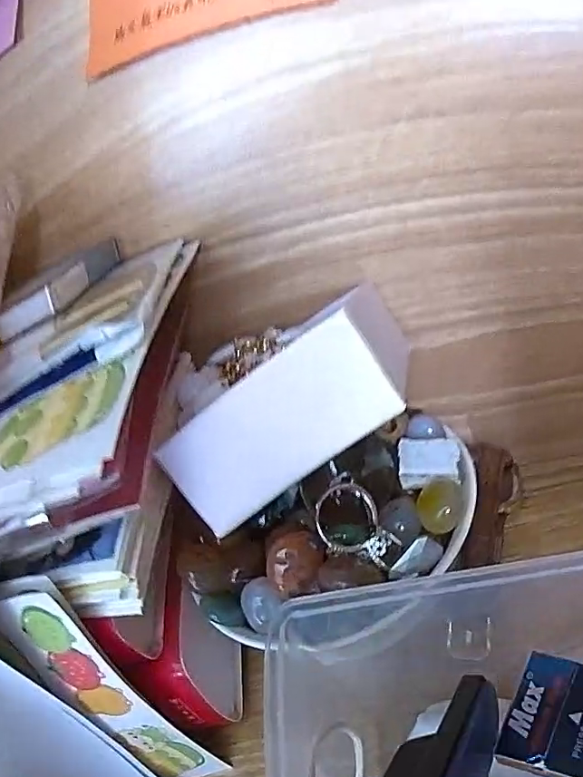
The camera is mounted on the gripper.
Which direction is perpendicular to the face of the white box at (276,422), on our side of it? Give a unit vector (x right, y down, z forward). x=-0.16, y=0.34, z=-0.93
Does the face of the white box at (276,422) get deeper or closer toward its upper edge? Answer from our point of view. closer
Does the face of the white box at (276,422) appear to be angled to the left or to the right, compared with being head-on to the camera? left
